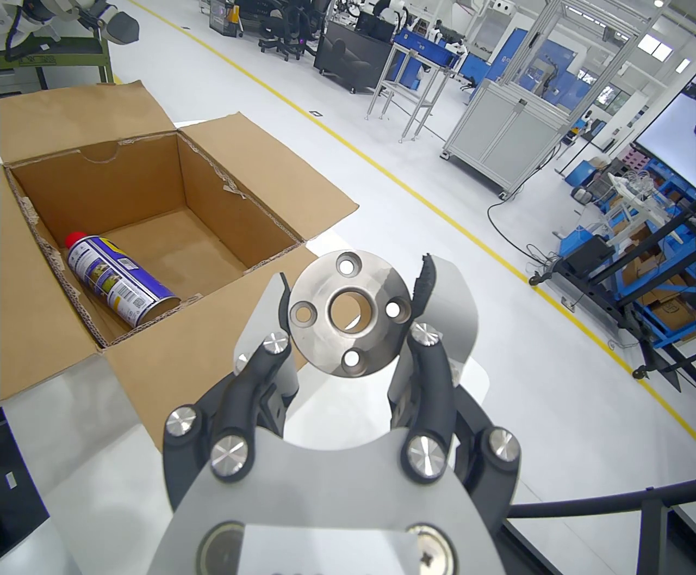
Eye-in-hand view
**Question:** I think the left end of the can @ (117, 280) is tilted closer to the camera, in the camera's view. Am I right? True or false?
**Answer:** False

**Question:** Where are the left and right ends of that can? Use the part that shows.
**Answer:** (68, 235) and (162, 318)

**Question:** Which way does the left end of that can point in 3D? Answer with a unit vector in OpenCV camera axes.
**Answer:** (-0.83, -0.54, 0.13)

